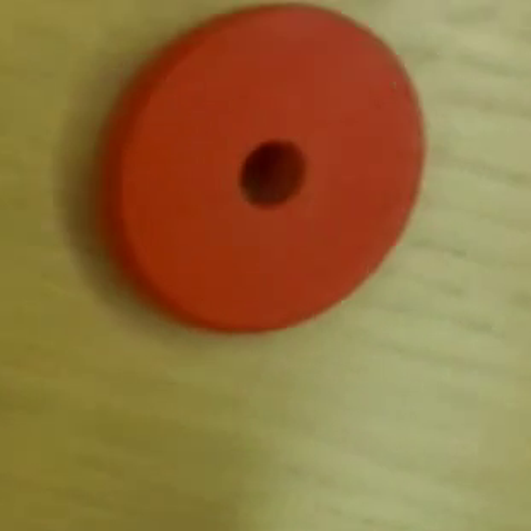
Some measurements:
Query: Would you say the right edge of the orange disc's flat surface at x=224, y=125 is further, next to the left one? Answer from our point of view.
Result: yep
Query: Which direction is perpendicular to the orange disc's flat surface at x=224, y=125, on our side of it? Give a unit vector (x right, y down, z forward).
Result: x=0.34, y=0.12, z=-0.93
